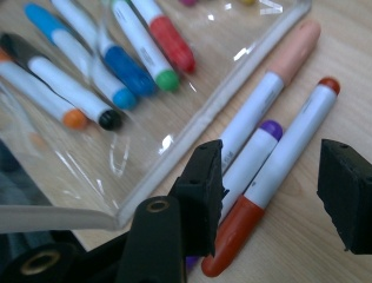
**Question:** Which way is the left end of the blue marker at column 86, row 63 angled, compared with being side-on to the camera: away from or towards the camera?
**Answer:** away

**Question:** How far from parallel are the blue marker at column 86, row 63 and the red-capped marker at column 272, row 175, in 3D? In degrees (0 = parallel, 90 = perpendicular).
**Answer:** 82°

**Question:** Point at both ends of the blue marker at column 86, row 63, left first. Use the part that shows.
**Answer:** column 27, row 5 and column 131, row 107

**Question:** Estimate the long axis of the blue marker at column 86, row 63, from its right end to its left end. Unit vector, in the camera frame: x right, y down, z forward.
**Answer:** x=-0.65, y=-0.64, z=0.42

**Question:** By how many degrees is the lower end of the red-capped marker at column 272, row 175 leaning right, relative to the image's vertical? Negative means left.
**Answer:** -34

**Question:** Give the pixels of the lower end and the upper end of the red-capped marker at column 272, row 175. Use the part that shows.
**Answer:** column 205, row 274 and column 336, row 79

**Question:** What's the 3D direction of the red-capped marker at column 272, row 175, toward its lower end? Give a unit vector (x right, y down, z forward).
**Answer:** x=-0.58, y=0.81, z=0.02

